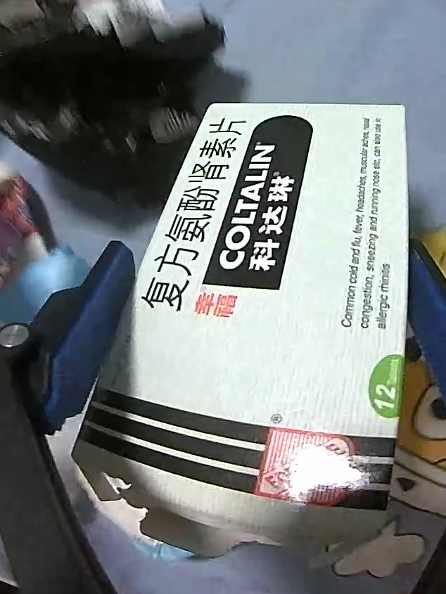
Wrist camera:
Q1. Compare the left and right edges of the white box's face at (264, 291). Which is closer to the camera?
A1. the right edge

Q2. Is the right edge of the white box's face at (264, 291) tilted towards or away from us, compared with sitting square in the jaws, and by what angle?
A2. towards us by 10 deg

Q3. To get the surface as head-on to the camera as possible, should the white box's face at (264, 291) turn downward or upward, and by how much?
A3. turn it downward by 30 deg

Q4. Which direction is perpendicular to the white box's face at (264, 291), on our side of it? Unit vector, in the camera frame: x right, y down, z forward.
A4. (-0.24, -0.48, -0.84)

